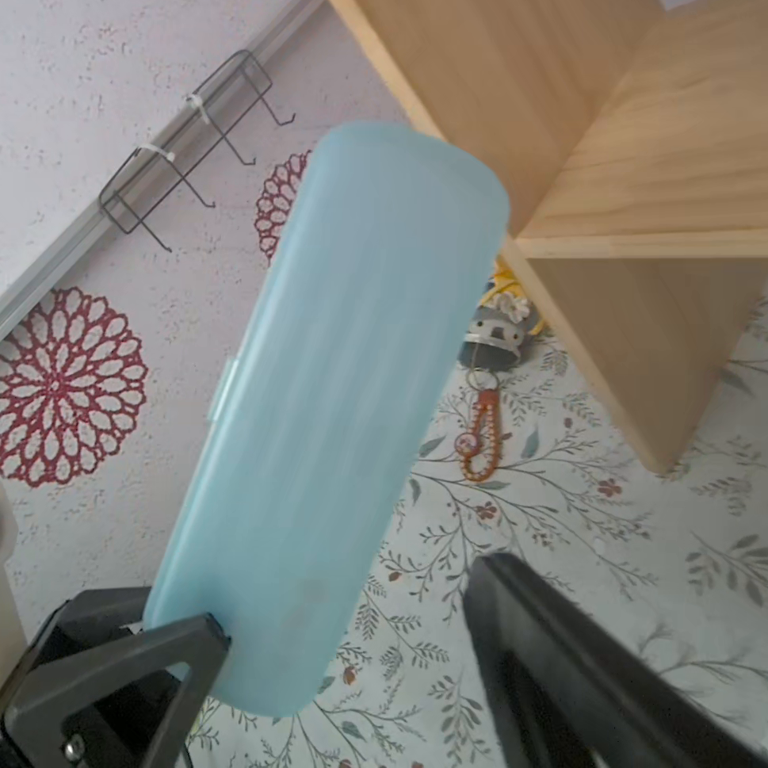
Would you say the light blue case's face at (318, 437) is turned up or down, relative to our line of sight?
Down.
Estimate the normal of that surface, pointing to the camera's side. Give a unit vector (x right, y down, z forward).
[0.22, 0.28, -0.94]
